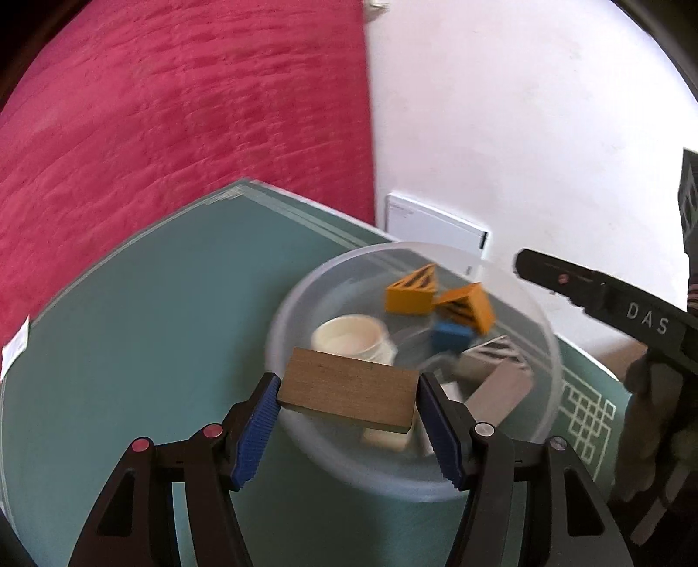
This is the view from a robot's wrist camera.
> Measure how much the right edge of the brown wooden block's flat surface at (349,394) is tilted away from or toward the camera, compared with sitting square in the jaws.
Toward by 4 deg
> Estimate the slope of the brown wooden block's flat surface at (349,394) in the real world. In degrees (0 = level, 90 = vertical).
5 deg
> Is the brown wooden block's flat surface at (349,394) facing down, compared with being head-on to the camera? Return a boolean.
False
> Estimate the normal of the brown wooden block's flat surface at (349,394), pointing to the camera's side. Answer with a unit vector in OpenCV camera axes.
(-0.06, -0.68, -0.73)
